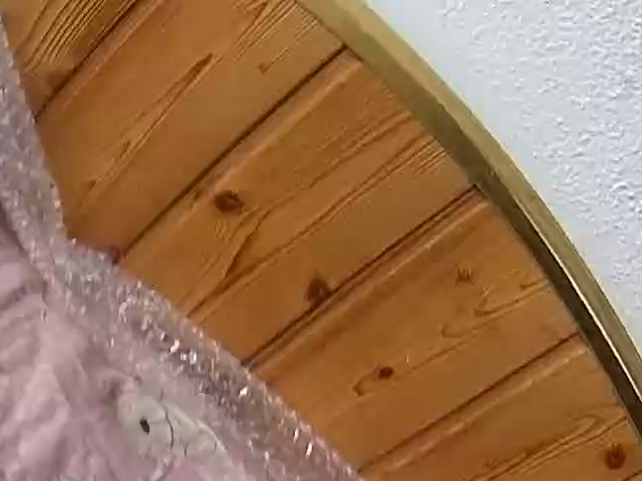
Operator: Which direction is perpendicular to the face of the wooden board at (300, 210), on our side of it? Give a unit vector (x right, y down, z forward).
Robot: (-0.09, 0.17, -0.98)
